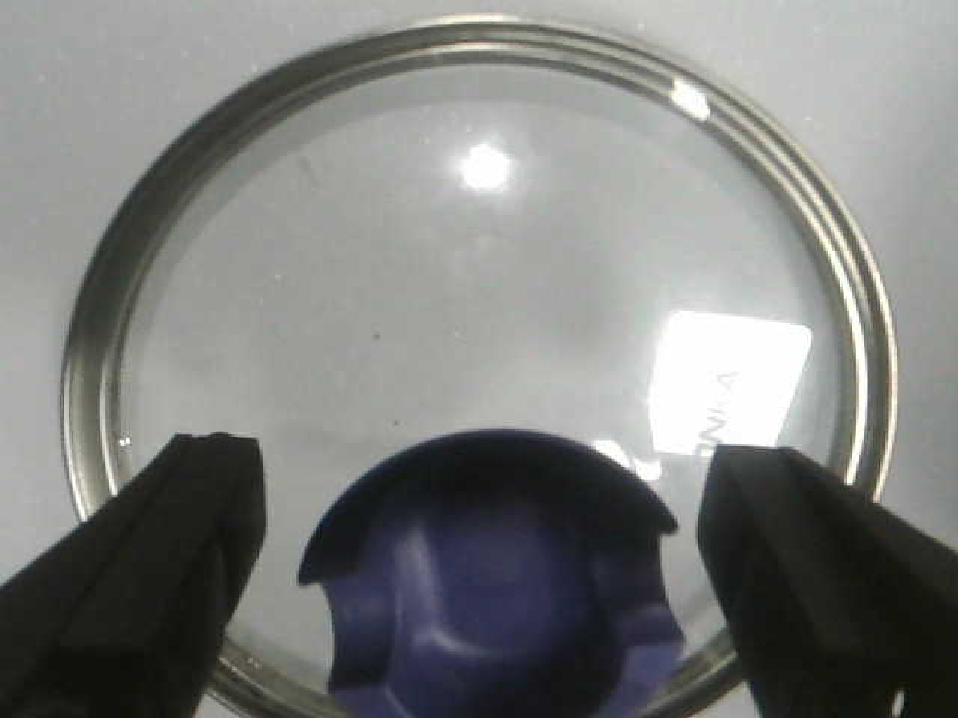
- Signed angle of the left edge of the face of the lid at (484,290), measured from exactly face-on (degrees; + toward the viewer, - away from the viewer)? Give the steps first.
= Normal (right, down, forward): (0.03, 0.37, -0.93)
Result: 2
